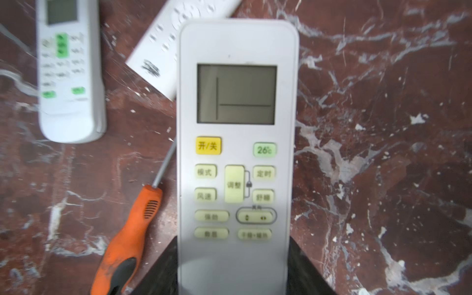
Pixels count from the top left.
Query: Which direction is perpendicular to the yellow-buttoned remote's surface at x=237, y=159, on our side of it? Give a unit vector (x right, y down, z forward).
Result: x=0.05, y=0.05, z=-1.00
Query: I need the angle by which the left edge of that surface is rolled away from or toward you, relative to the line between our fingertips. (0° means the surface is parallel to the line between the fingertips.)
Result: 0°
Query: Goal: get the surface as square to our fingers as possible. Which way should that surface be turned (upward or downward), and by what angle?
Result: Turn it down by 24°
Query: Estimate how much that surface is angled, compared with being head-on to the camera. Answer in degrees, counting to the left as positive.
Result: -3
